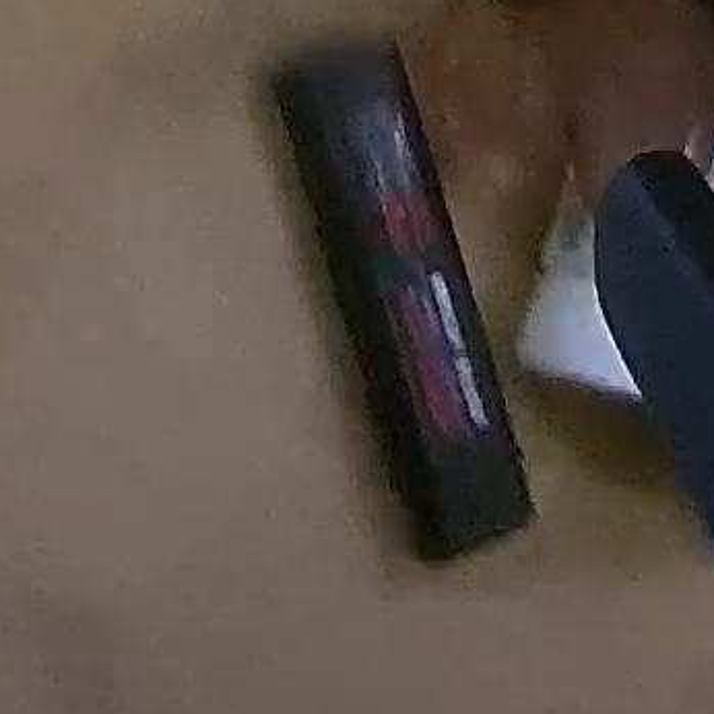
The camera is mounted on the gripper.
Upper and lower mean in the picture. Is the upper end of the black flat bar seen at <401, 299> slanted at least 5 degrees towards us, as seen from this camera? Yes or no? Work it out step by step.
Ends: upper <323, 43>; lower <477, 554>
Axis, lower to upper (right, down, forward): [-0.28, -0.93, -0.25]
Result: yes
